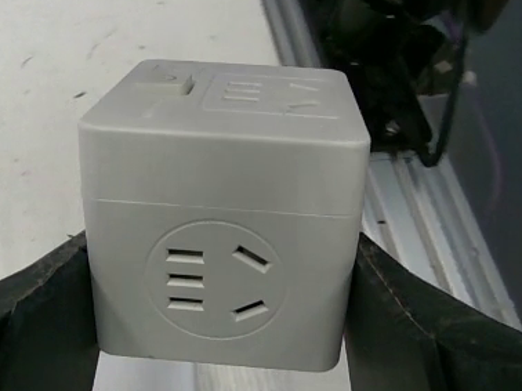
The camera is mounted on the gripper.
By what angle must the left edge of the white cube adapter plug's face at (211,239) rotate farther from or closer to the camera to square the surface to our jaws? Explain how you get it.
Normal (right, down, forward): x=-0.06, y=0.43, z=-0.90
Line between the fingertips: x=1.00, y=0.00, z=0.02
Result: turn it 5° closer to the camera
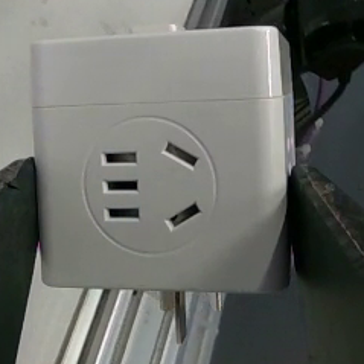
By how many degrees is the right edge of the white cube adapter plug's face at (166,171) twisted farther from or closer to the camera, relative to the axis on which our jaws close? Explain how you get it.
Normal (right, down, forward): x=-0.22, y=0.15, z=-0.96
Line between the fingertips: x=1.00, y=0.00, z=-0.02
Result: 12° closer to the camera
